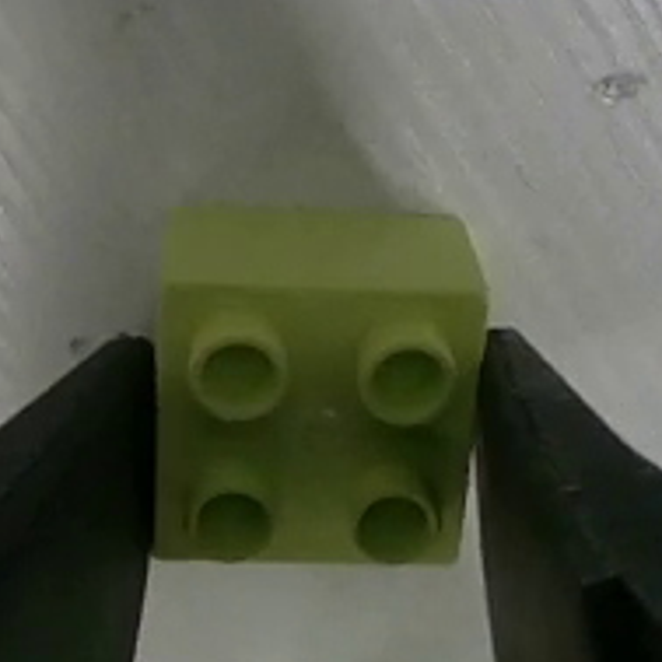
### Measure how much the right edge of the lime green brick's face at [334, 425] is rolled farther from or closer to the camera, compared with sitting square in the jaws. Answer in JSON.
{"direction": "farther", "degrees": 4}

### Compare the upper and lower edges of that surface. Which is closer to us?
the upper edge

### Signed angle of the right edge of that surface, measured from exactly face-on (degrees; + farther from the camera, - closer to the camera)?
3

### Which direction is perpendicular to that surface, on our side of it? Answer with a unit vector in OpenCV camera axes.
x=0.05, y=0.43, z=-0.90

